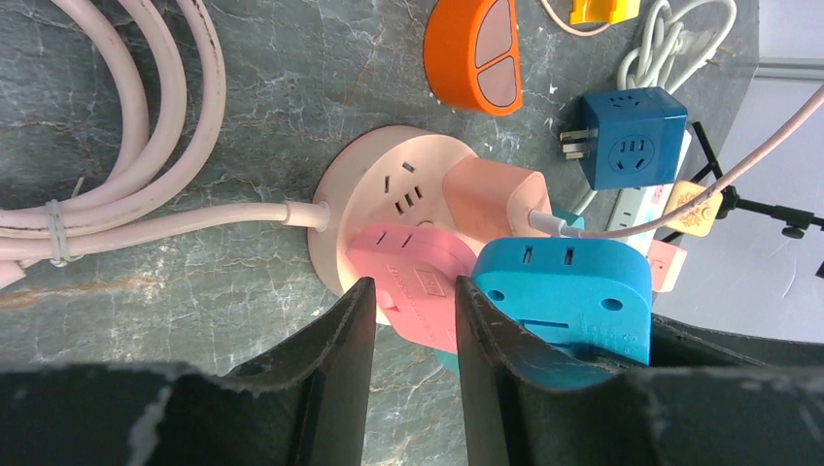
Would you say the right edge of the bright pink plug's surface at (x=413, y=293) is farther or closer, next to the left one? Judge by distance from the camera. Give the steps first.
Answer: Normal (right, down, forward): (-0.55, 0.59, -0.59)
Result: closer
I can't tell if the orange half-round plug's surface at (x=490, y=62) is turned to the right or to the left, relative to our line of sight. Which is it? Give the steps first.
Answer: Normal (right, down, forward): (0.66, 0.32, -0.68)
Result: right
